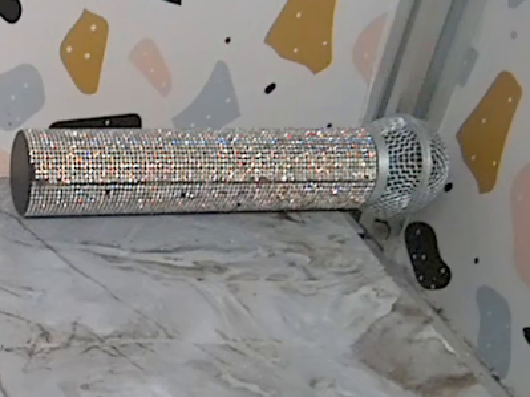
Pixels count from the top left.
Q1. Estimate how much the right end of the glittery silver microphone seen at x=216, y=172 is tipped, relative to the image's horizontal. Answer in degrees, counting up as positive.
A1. 1

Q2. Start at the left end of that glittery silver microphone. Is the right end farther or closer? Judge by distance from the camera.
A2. Farther

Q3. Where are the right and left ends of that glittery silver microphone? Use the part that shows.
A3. x=447, y=168 and x=11, y=176

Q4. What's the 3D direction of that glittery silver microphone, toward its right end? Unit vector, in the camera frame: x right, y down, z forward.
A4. [0.87, 0.00, 0.49]

